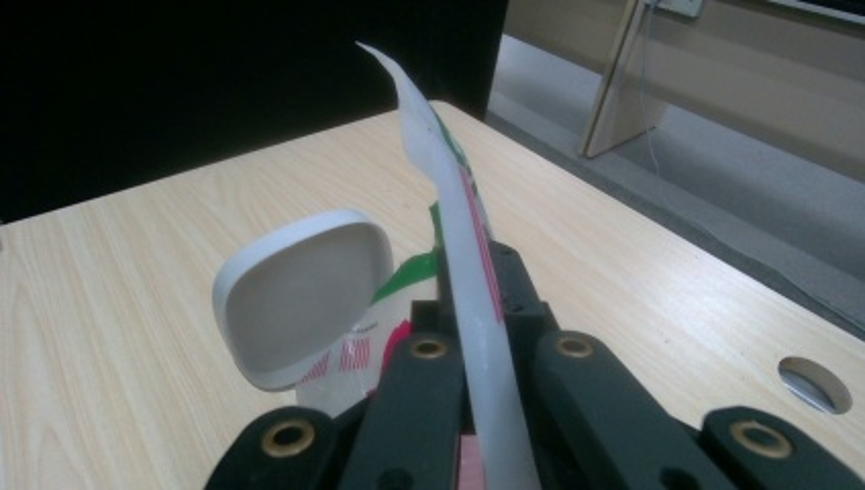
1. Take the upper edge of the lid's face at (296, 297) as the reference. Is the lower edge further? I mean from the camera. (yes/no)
Yes
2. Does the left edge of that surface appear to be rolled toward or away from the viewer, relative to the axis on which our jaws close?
Toward the viewer
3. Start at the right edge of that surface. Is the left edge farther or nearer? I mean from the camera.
Nearer
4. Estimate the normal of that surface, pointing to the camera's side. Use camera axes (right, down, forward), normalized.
x=0.68, y=0.51, z=-0.52
